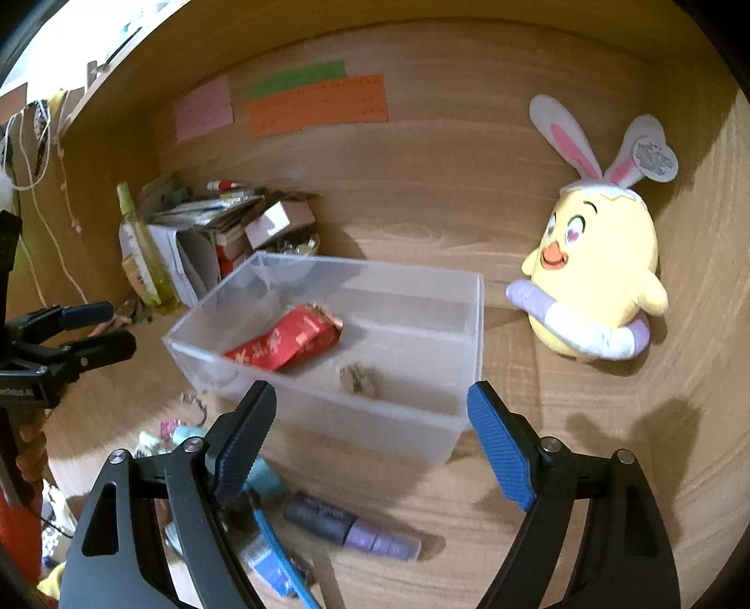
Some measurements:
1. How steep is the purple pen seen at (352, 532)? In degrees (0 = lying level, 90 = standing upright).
9°
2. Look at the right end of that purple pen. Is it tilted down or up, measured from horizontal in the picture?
down
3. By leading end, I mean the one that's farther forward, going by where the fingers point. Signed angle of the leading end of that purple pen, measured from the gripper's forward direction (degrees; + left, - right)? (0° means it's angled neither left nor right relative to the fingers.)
72
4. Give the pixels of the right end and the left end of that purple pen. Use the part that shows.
(419, 553) and (287, 503)
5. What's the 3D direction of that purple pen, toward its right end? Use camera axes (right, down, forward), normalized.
x=0.93, y=0.28, z=-0.23
